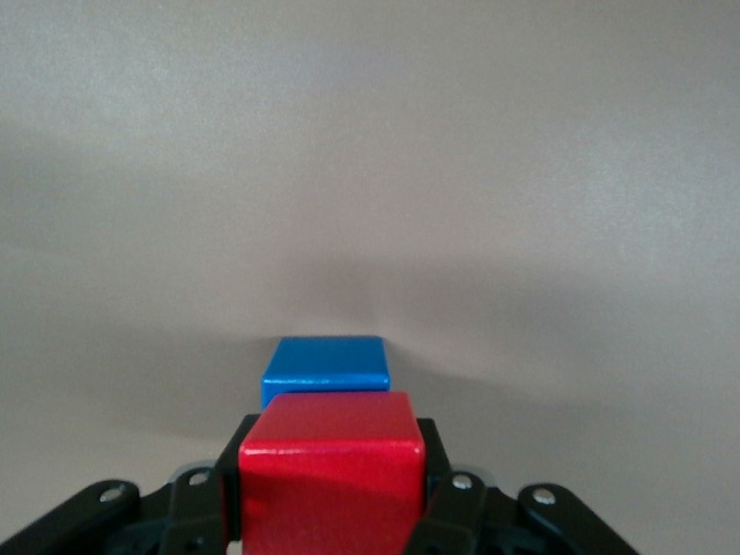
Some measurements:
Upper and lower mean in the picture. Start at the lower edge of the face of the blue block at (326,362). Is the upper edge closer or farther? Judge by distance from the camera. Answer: Farther
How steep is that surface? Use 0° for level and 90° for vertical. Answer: 88 degrees
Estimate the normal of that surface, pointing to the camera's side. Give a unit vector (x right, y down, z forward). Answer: x=0.02, y=-0.98, z=-0.21
